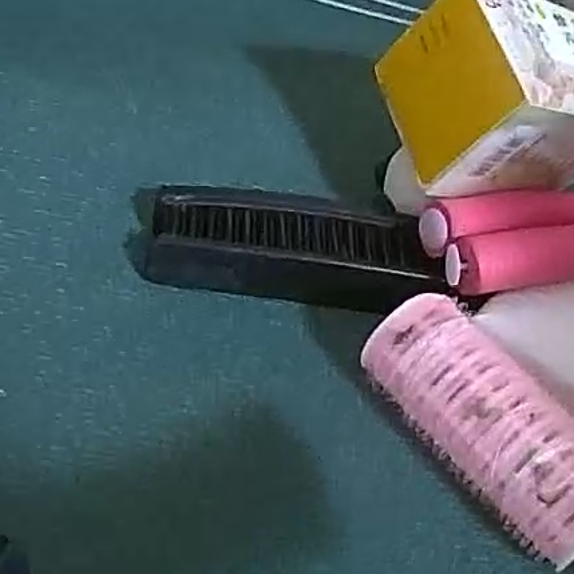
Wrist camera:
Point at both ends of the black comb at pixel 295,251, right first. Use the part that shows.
447,273 and 143,229
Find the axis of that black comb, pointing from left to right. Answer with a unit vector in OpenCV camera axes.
x=0.99, y=0.14, z=0.05
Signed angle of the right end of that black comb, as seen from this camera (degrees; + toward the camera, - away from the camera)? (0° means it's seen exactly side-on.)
-3
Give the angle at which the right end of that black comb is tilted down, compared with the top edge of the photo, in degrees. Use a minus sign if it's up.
8
